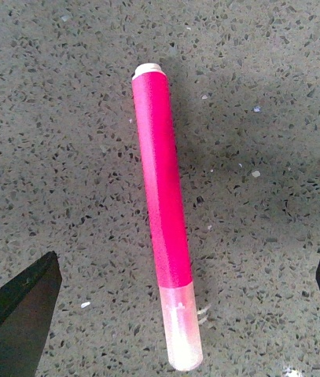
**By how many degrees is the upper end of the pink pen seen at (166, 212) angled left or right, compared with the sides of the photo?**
left by 7°

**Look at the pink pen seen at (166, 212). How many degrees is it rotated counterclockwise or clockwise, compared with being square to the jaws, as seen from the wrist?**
counterclockwise by 9°

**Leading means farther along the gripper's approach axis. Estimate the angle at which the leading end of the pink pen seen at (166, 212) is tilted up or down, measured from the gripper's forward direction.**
up by 59°

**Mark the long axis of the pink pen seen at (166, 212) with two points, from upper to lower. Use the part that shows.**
(148, 63) and (185, 370)

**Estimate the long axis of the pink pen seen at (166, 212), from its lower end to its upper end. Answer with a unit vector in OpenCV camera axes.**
(-0.12, -0.99, 0.02)

